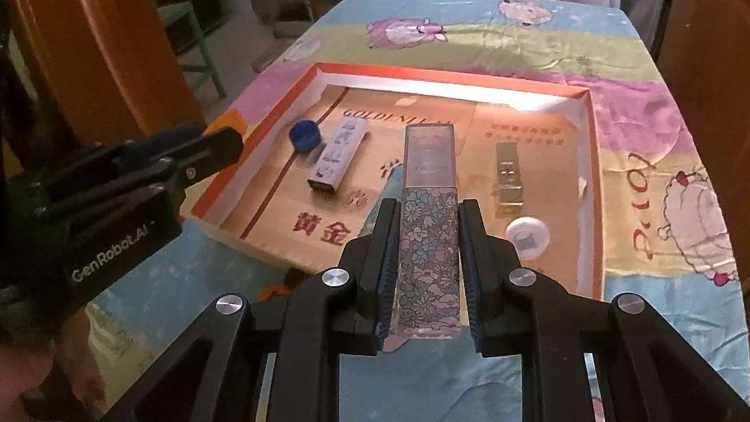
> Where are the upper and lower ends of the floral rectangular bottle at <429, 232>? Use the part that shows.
<428, 124> and <430, 338>
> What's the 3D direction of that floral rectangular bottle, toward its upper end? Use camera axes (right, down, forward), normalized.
[0.08, -0.88, 0.46]
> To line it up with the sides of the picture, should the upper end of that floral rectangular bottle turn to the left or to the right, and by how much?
Turn it to the right by 1°.
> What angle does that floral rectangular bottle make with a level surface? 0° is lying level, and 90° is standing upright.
8°.
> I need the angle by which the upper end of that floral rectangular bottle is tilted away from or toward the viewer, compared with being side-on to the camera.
Away from the viewer by 27°.
